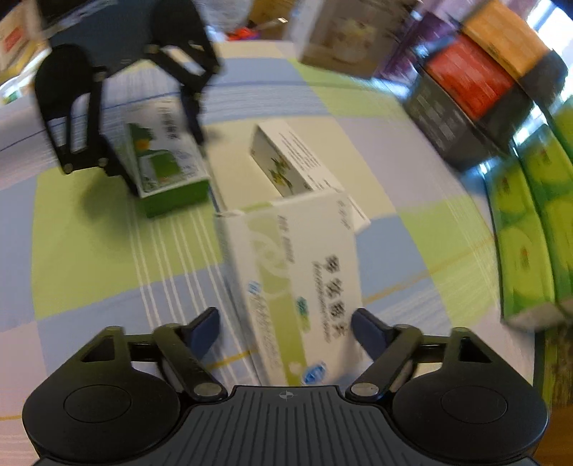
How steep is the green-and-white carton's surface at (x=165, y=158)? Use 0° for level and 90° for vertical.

1 degree.

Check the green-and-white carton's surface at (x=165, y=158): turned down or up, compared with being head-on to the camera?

Up.

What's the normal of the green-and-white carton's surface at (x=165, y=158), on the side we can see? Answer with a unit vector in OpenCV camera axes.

(0.26, -0.45, -0.86)

